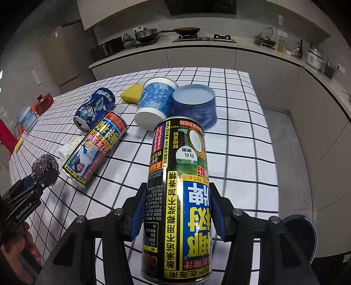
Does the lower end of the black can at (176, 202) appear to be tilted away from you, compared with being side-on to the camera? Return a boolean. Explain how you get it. Ends: lower (174, 284); upper (178, 116)
Axis, upper to lower (right, down, forward): (-0.03, 0.83, -0.56)
Result: false
